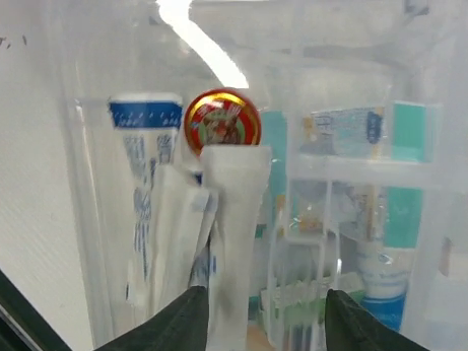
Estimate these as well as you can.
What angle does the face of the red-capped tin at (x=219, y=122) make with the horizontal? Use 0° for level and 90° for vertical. 7°
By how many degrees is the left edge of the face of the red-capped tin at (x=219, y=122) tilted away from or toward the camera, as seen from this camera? 4° away
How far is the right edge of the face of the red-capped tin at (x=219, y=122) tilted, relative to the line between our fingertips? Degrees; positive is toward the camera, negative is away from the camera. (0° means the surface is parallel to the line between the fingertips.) -2
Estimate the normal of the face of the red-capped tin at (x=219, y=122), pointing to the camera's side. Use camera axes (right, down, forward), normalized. x=-0.04, y=0.18, z=-0.98
